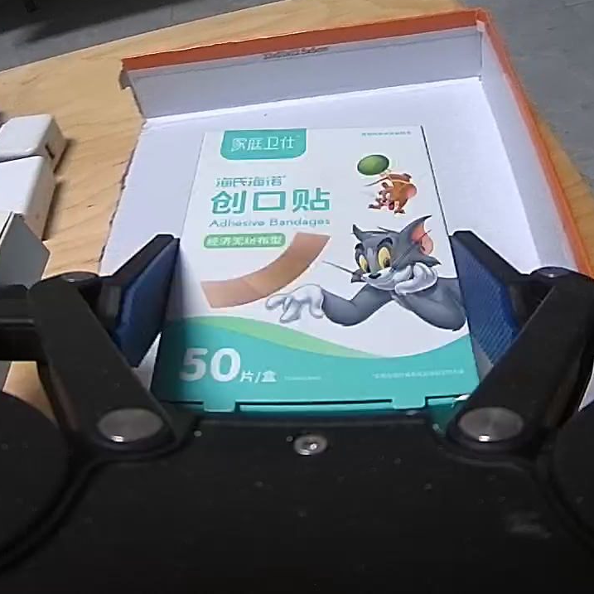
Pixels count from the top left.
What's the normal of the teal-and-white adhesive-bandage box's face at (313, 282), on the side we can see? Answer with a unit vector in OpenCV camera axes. (-0.05, -0.59, -0.80)
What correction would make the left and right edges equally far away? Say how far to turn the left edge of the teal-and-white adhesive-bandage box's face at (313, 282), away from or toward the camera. turn it 2 degrees toward the camera
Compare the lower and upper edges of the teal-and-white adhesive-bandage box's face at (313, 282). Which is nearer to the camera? lower
